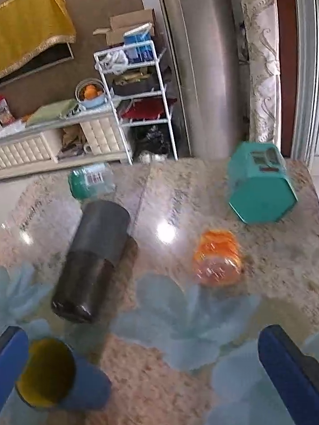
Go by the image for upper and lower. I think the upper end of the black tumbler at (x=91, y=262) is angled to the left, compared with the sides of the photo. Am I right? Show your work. Ends: upper (x=115, y=203); lower (x=69, y=321)
Result: no
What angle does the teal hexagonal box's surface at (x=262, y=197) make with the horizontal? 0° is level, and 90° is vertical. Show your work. Normal (right, down, forward): (-0.13, 0.73, -0.68)
Up: (-0.19, -0.68, -0.71)
Result: 90°
